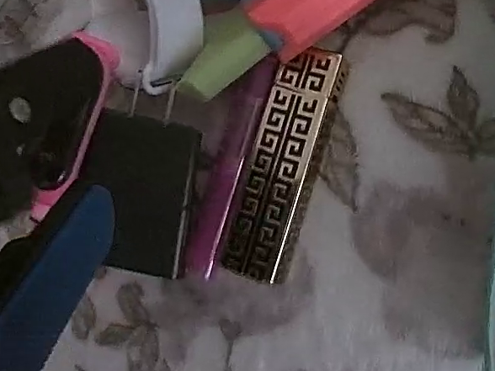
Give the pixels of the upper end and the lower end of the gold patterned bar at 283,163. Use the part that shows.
315,46 and 252,278

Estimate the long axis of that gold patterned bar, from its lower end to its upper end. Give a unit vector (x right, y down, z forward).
[0.26, -0.96, -0.06]

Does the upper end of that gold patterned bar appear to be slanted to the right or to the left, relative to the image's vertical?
Right

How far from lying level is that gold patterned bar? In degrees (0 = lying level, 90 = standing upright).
1 deg

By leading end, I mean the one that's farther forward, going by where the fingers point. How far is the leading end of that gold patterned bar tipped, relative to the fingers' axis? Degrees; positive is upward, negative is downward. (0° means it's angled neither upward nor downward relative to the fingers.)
60

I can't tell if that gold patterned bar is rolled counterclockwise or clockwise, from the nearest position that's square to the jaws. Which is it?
CW

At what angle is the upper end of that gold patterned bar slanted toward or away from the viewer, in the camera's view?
0 deg

